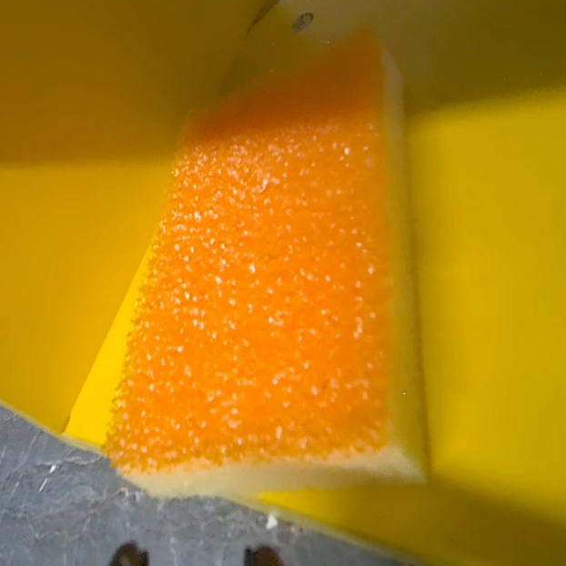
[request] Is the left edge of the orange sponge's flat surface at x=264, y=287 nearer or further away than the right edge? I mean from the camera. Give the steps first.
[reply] Normal (right, down, forward): (-0.48, -0.51, -0.71)
Result: Further away.
